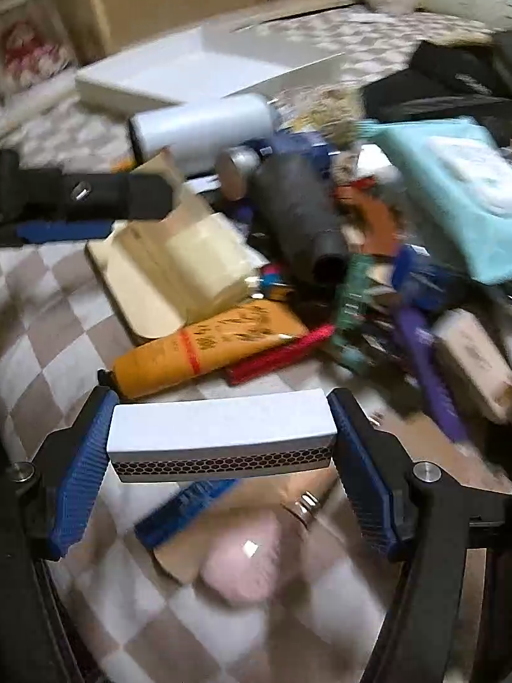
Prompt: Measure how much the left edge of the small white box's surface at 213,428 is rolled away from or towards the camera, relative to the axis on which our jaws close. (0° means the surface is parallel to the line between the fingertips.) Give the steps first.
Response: Normal (right, down, forward): (-0.01, -0.79, -0.61)
Line between the fingertips: (1.00, 0.00, 0.09)
Result: 3 deg away from the camera

